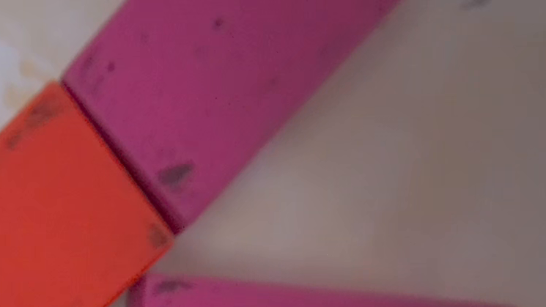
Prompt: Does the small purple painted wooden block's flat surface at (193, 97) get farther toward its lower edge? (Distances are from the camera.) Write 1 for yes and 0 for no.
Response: 0

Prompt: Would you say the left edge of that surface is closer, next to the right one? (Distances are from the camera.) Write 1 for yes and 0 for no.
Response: 1

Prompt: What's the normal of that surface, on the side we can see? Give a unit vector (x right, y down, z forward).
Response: [0.42, -0.29, -0.86]

